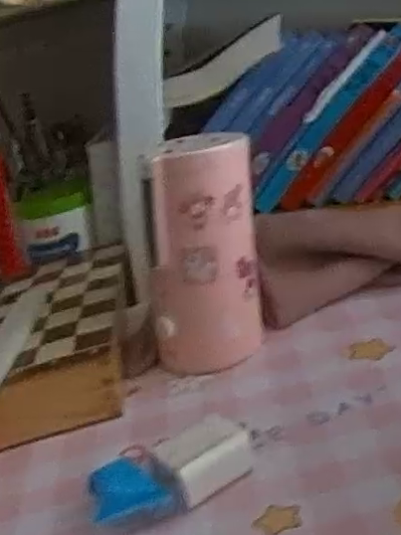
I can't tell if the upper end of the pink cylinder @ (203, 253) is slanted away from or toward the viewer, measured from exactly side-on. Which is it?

Toward.

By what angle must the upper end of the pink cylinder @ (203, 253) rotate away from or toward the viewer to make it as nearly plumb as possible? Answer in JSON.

{"turn": "toward", "degrees": 2}

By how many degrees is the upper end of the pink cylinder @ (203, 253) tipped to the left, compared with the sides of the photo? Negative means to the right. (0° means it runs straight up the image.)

0

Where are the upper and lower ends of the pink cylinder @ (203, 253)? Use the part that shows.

(208, 134) and (206, 373)

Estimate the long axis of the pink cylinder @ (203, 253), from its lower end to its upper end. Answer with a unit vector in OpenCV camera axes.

[-0.04, -0.96, -0.27]

